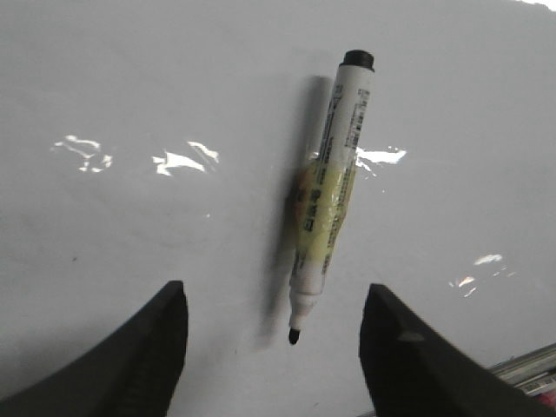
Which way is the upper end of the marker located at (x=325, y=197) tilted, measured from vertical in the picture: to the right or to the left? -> right
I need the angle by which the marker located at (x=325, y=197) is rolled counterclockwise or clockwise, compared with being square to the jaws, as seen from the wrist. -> 11 degrees CW
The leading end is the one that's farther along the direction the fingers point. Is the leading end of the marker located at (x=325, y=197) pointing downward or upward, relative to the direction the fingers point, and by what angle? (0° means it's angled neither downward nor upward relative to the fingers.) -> 74 degrees up
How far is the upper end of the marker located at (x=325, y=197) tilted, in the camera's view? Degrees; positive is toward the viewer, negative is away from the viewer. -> 4
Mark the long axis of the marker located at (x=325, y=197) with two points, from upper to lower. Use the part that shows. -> (x=360, y=50) and (x=290, y=344)
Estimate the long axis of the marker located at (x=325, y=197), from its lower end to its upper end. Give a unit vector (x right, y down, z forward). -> (0.22, -0.97, -0.11)
